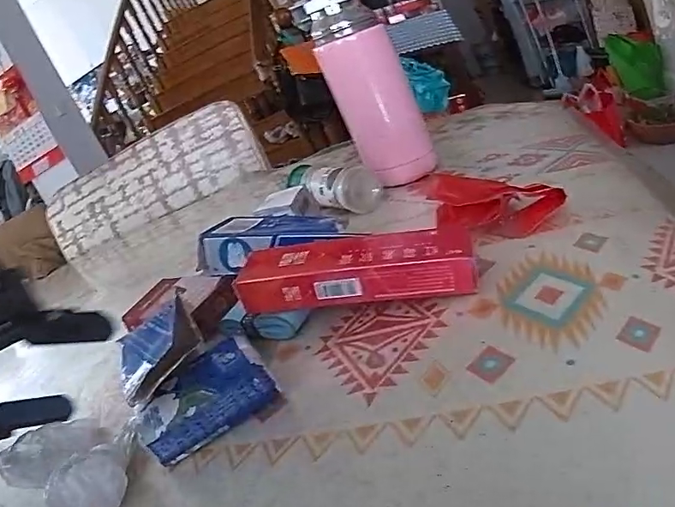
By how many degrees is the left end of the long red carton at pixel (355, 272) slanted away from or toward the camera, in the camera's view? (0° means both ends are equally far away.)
10 deg away
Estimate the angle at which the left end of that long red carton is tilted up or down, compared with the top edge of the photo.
7 deg down
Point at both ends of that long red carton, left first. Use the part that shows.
(235, 288) and (476, 259)
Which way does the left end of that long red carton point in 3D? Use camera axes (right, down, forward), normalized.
x=-0.97, y=0.14, z=0.20
